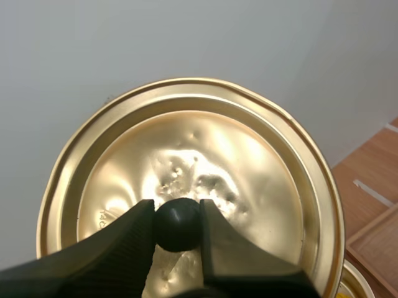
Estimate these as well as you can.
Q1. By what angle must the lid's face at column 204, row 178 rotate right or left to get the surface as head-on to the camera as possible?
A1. Turn it 3 deg right.

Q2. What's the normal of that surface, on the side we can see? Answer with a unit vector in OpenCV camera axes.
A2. [-0.08, -0.18, -0.98]

